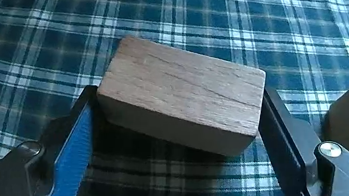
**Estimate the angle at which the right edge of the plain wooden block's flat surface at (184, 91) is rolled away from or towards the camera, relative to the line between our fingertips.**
3° away.

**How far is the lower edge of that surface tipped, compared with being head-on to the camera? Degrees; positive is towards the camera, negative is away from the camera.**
24

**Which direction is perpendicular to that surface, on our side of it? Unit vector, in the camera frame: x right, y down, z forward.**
x=0.06, y=-0.39, z=-0.92

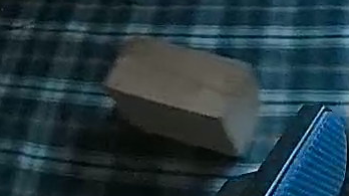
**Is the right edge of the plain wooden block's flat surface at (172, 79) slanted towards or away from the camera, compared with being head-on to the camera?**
Towards.

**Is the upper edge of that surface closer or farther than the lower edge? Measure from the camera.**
Farther.

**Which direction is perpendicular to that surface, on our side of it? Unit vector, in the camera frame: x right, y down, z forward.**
x=-0.34, y=-0.55, z=-0.76

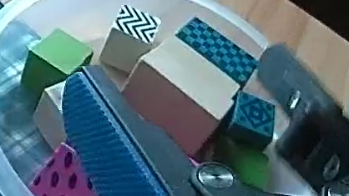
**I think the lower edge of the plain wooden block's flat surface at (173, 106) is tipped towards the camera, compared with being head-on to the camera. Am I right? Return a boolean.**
False

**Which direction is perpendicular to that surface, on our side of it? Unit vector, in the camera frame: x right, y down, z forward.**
x=-0.36, y=0.37, z=-0.86

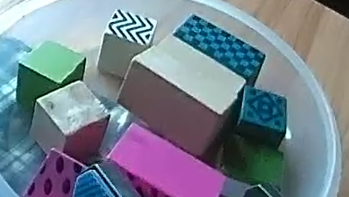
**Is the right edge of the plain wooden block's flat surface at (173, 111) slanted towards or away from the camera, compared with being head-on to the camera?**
Towards.

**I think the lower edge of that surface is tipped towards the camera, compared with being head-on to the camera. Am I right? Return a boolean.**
False

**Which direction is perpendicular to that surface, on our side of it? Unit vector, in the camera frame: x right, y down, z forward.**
x=-0.41, y=0.34, z=-0.85

